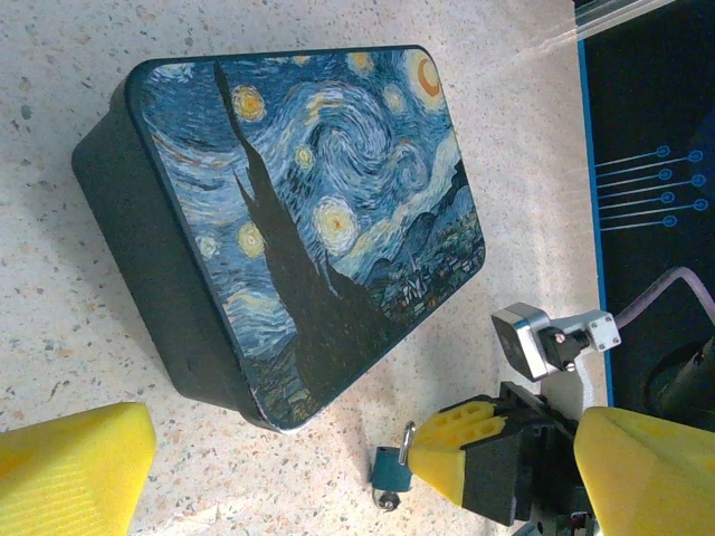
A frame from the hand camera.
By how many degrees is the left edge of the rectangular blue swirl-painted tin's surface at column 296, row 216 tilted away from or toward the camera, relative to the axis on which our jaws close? 46 degrees toward
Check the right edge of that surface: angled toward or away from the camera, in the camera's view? Away
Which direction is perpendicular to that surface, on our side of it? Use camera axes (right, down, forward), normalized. [0.71, -0.08, -0.70]
